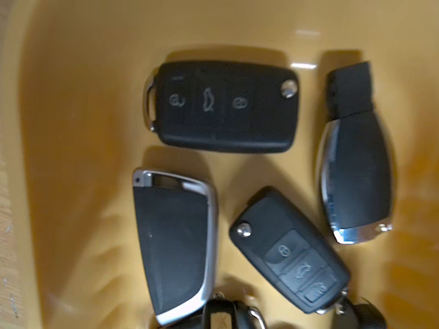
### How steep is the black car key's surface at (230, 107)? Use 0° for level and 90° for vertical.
4 degrees

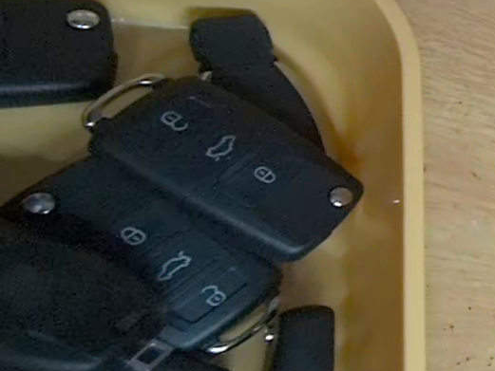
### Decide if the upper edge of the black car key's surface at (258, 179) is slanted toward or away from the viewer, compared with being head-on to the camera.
Away

